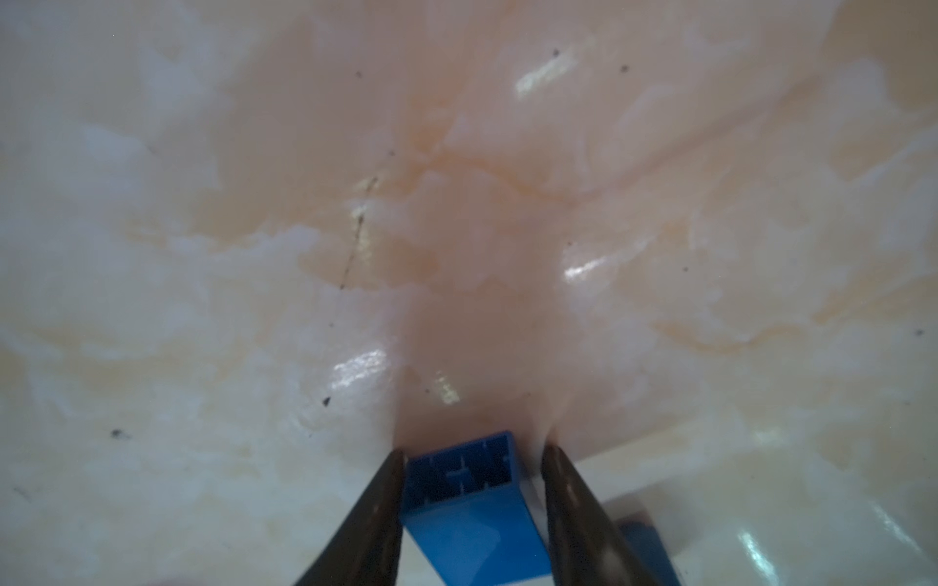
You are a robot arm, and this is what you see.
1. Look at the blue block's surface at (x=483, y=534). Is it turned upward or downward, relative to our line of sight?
Down.
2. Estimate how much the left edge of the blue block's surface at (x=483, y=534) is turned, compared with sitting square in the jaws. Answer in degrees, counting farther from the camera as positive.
1
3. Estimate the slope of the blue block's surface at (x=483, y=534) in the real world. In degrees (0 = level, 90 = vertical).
3°.
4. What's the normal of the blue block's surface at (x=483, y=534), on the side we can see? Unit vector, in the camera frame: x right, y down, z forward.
(-0.01, 0.40, -0.92)
